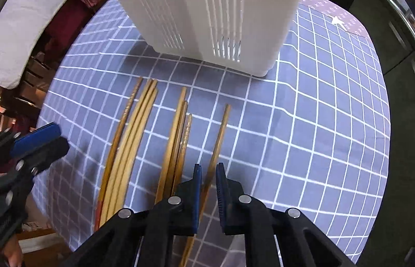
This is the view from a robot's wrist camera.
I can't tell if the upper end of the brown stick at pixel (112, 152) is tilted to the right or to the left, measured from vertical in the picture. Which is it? to the right
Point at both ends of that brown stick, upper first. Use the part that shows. (142, 77) and (96, 231)
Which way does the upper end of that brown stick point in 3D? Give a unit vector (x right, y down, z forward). x=0.31, y=-0.94, z=0.16
